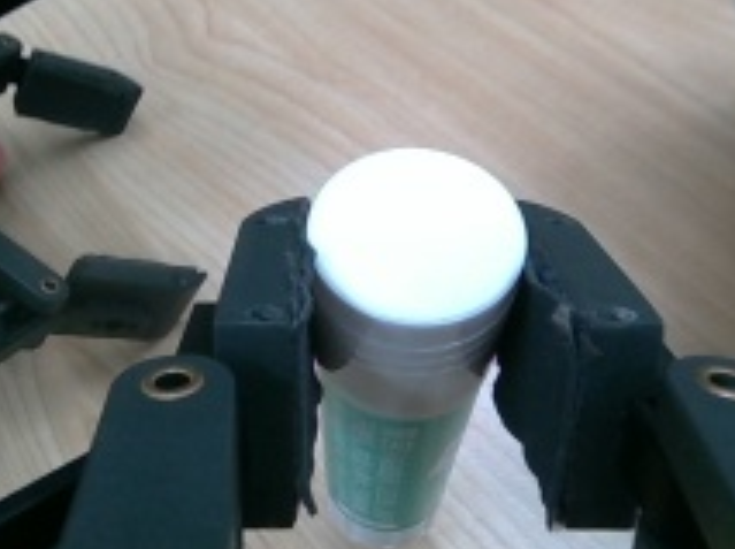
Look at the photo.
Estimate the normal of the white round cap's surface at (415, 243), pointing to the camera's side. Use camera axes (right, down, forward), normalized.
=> x=-0.02, y=-0.57, z=-0.82
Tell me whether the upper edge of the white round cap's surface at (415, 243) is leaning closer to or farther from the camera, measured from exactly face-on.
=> farther
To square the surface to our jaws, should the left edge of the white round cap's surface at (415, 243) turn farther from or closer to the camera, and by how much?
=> turn it 3° closer to the camera
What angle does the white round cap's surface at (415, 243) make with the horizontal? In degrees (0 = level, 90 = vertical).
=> 7°
